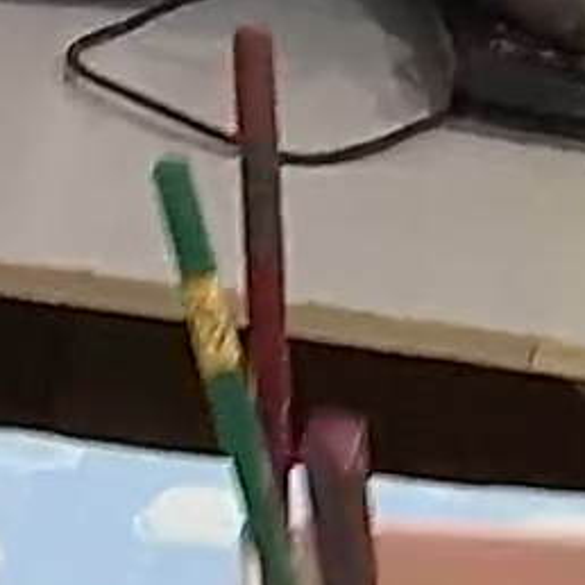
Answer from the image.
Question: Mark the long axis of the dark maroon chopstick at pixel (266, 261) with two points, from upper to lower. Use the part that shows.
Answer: (249, 25) and (281, 497)

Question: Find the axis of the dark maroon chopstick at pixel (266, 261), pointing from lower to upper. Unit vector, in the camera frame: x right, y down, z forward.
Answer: (-0.06, -0.99, -0.09)

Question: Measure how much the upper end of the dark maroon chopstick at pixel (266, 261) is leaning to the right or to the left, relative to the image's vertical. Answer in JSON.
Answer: {"direction": "left", "degrees": 4}

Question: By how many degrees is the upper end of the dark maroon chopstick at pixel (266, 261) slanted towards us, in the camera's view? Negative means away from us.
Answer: 4

